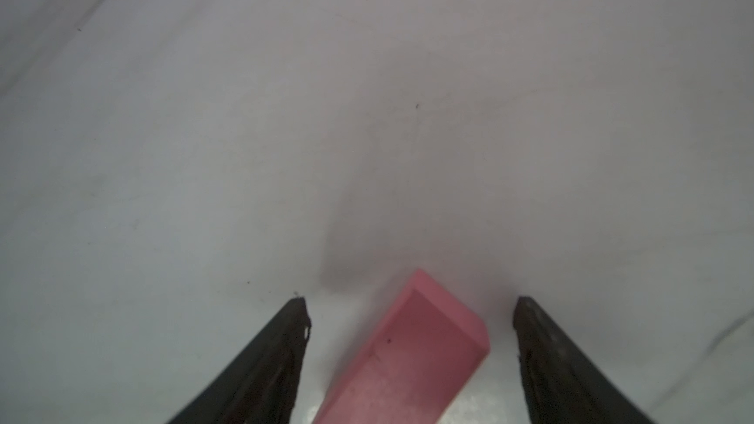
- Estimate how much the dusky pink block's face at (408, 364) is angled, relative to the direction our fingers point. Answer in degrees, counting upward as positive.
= 25
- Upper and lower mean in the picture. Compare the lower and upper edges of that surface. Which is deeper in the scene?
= Lower
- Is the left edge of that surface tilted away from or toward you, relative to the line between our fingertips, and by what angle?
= 8 deg away
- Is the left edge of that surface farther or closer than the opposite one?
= Farther
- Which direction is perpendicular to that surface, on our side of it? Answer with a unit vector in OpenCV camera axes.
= (-0.24, 0.21, -0.95)
